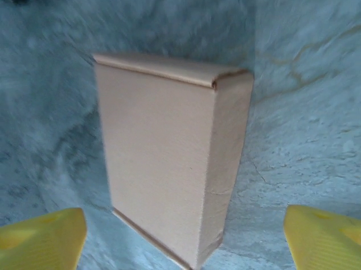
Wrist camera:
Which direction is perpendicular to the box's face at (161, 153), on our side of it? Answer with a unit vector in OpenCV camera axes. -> x=-0.61, y=0.33, z=-0.72
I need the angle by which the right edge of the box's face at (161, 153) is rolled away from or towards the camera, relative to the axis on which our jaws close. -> 37 degrees towards the camera
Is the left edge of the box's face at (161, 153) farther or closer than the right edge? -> farther
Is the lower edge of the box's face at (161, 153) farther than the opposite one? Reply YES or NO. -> YES
